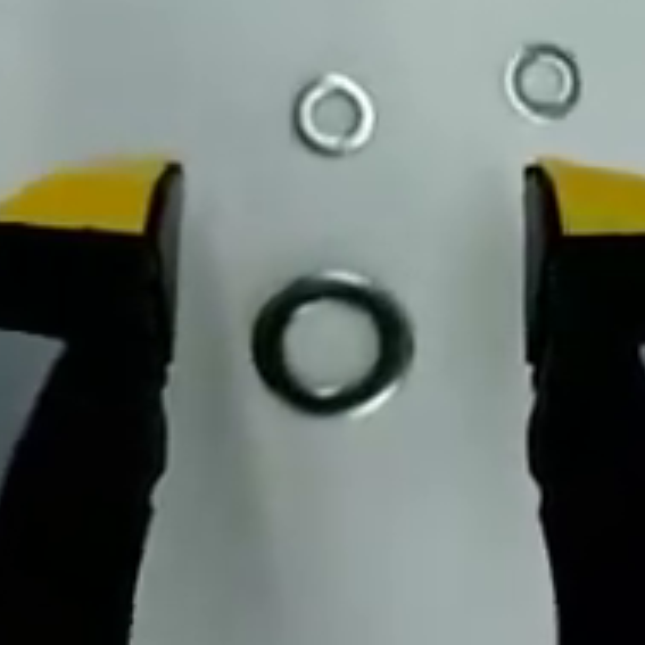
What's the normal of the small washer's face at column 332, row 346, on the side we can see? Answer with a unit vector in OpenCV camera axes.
[-0.05, 0.13, -0.99]
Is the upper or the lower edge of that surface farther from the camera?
The lower edge
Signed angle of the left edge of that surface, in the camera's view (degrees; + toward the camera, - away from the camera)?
-2
